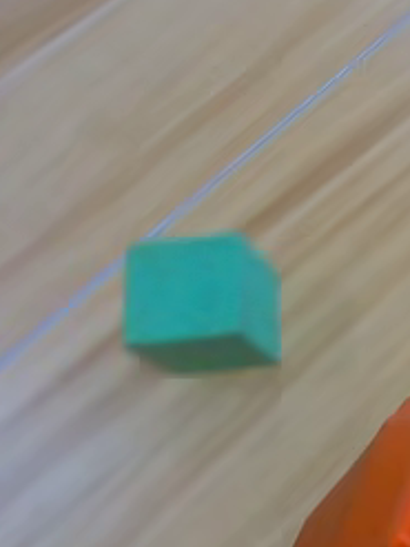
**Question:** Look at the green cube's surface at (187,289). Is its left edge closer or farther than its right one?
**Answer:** farther

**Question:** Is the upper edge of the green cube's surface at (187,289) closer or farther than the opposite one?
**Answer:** farther

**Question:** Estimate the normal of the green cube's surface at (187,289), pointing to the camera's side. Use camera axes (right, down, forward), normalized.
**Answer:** [-0.38, -0.39, -0.84]

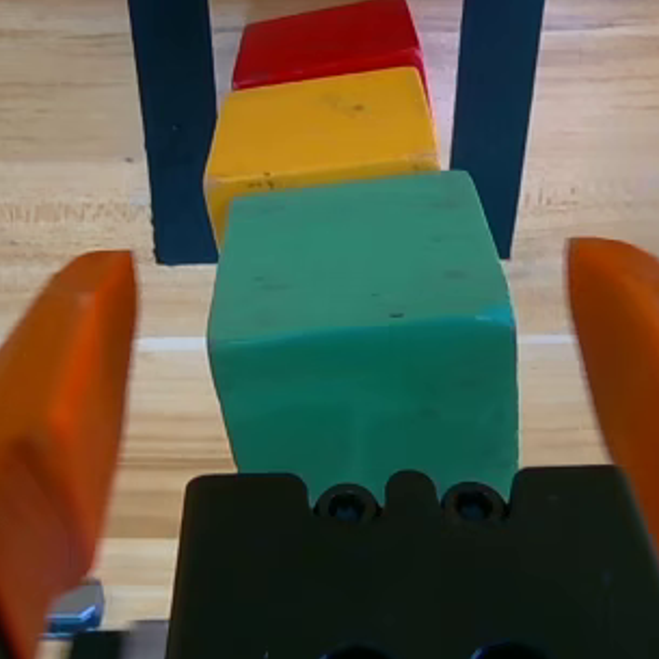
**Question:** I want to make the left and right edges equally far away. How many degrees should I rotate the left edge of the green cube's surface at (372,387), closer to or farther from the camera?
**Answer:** turn it farther from the camera by 6 degrees

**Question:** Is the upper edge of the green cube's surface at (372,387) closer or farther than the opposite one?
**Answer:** closer

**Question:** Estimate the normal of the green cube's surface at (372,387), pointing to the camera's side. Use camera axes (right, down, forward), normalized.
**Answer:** [0.05, 0.58, -0.81]

